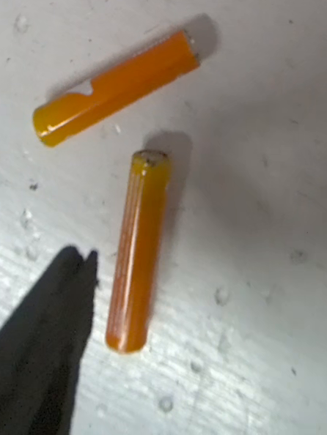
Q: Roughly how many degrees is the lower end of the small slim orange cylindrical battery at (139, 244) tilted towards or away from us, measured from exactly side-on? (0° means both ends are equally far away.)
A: 24° away from us
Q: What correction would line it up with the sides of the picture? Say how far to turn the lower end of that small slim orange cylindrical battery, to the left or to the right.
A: turn it 8° to the right
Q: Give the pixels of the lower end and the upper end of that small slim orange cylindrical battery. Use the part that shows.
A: (124, 352) and (152, 150)
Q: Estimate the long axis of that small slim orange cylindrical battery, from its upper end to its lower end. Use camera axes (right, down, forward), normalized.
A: [-0.13, 0.92, 0.36]
